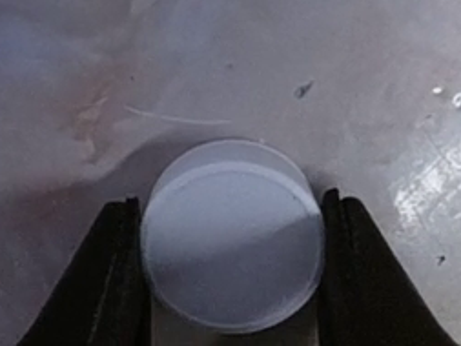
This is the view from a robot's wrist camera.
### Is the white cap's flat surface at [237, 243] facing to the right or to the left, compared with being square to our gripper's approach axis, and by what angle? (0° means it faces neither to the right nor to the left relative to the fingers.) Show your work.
Normal (right, down, forward): [-0.01, 0.19, -0.98]
Fingers: [-0.01, -0.76, 0.65]
Result: 1 degree to the left

